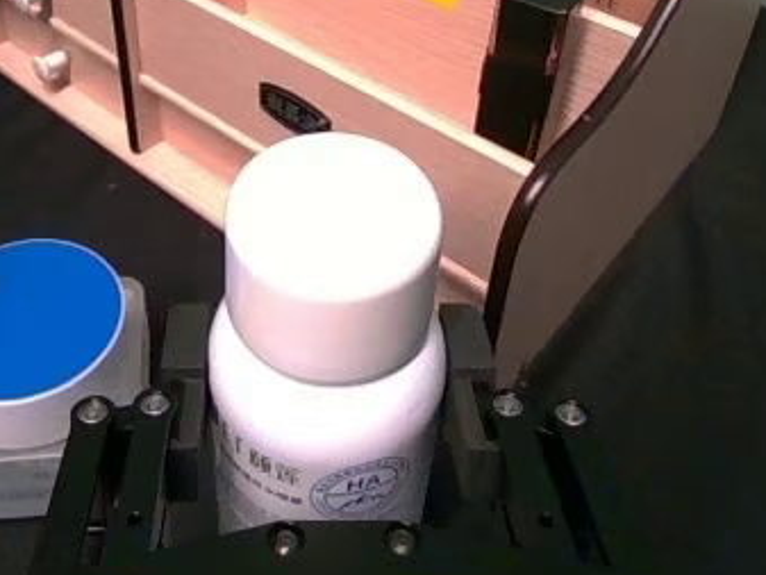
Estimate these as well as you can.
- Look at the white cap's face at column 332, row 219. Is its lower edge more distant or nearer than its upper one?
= nearer
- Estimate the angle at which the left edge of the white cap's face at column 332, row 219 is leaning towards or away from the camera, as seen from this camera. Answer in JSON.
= {"direction": "towards", "degrees": 2}
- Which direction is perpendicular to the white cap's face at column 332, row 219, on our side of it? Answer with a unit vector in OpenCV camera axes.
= x=0.06, y=-0.59, z=-0.81
